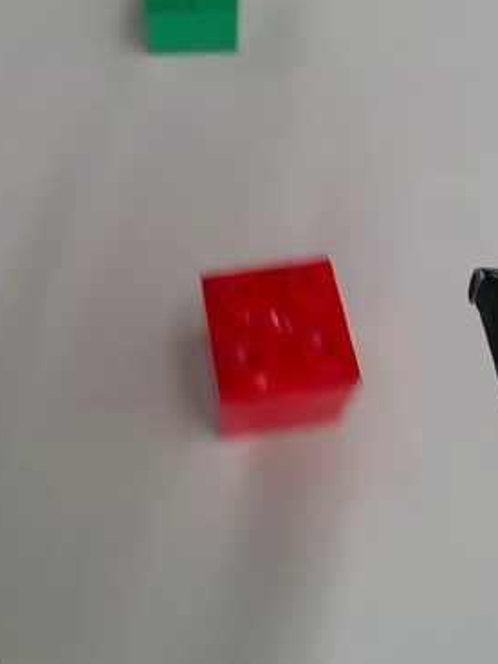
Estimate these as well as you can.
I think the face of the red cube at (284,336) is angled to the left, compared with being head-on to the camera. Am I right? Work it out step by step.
Normal (right, down, forward): x=0.15, y=-0.23, z=-0.96
Result: No.
